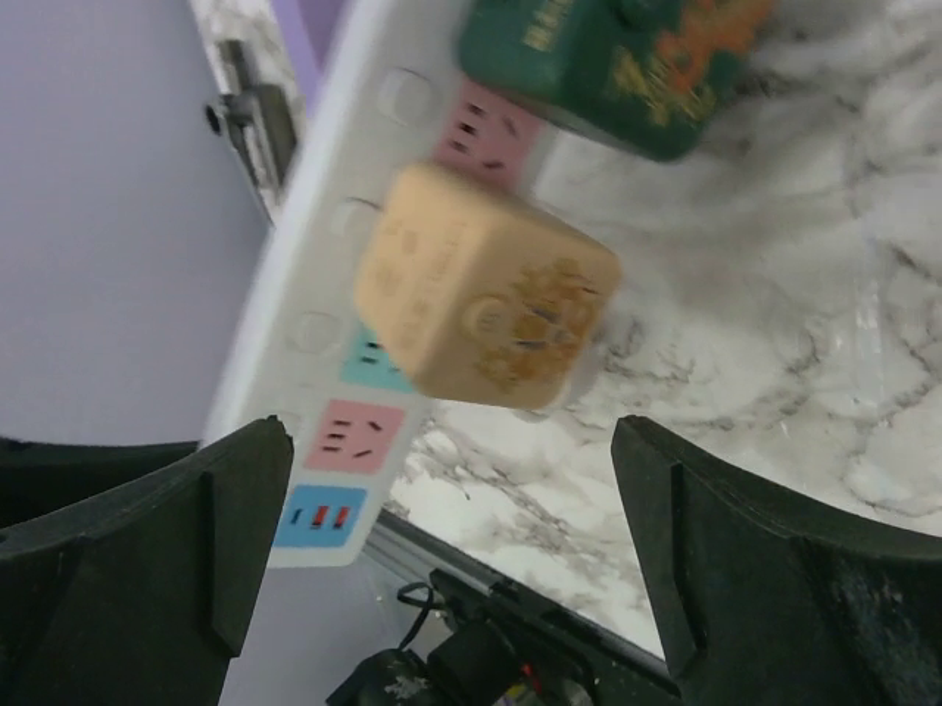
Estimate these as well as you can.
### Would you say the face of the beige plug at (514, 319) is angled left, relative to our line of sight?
Nope

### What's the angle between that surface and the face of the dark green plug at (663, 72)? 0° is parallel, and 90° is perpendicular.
4°

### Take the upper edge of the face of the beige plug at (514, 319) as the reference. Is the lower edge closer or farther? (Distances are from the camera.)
Farther

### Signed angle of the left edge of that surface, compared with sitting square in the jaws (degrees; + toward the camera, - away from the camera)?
23

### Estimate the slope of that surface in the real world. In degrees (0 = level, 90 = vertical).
71°

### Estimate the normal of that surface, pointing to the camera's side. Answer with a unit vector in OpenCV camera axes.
[0.39, 0.48, -0.78]

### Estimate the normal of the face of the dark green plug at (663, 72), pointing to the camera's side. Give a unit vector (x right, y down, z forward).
[0.34, 0.53, -0.77]

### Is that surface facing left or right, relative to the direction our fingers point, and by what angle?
Right by 21°

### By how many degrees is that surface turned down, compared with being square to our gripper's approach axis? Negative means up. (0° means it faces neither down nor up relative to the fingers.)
-15

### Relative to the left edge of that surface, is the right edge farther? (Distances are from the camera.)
Yep

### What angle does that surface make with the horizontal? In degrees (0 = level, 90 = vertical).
68°

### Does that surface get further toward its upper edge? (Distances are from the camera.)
Nope

